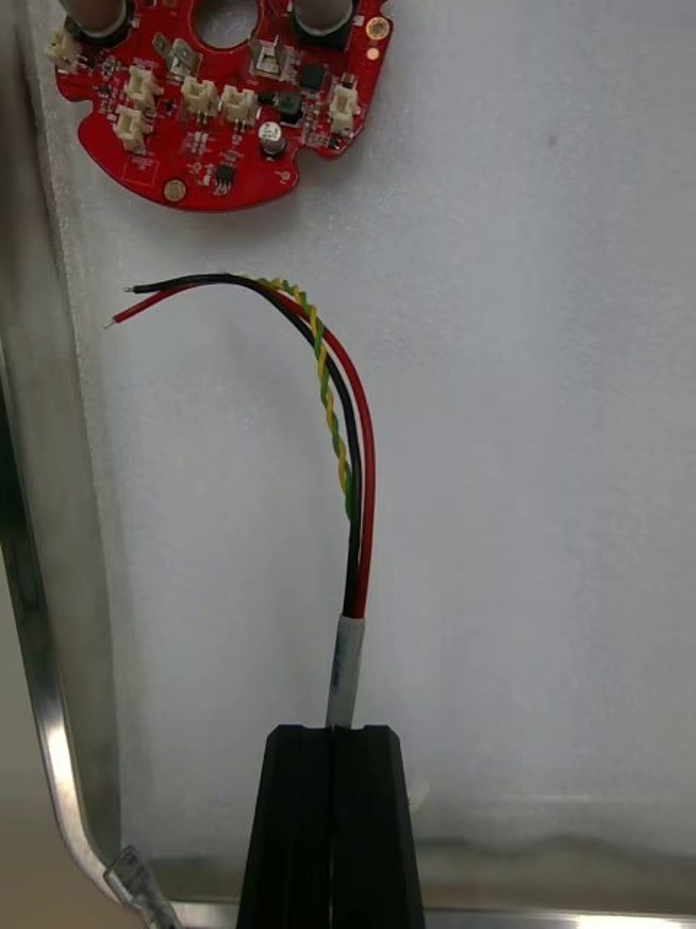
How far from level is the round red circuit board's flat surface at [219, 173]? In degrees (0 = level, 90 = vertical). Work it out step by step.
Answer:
Normal (right, down, forward): x=-0.09, y=0.00, z=-1.00
Up: x=-0.11, y=0.14, z=-0.98
Result: 8 deg
